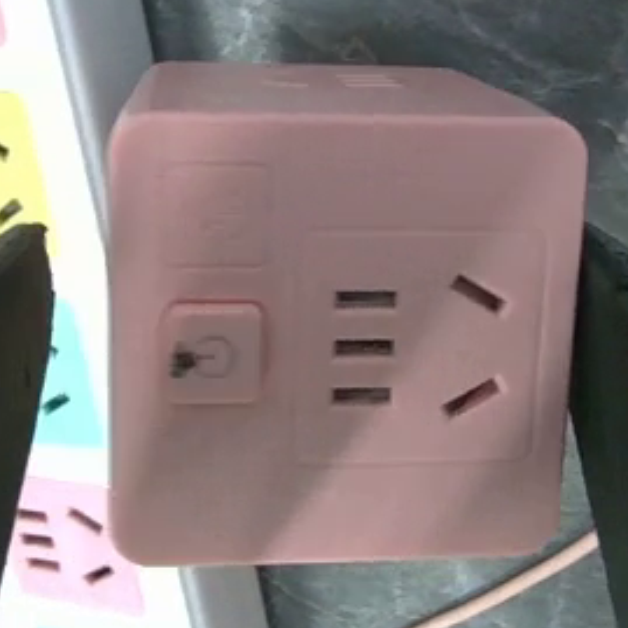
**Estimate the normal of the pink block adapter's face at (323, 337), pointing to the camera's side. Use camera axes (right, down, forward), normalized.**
(0.09, 0.34, -0.94)

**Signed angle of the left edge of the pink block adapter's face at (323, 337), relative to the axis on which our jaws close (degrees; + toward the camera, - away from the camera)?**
5

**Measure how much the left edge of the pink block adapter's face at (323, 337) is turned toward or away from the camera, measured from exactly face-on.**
Toward by 6°

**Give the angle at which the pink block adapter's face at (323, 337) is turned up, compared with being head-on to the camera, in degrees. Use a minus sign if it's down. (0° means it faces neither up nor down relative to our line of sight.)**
-21

